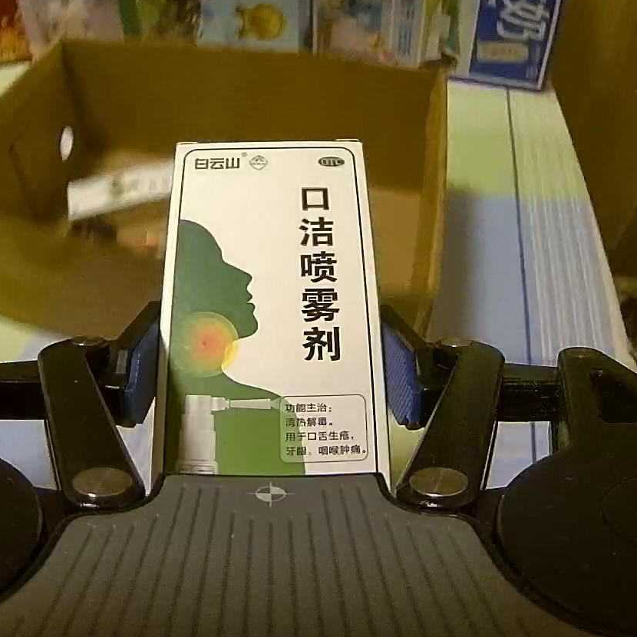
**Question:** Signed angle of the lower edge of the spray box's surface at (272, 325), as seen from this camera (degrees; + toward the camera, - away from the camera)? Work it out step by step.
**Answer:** Normal (right, down, forward): (0.07, -0.34, -0.94)
Result: 19

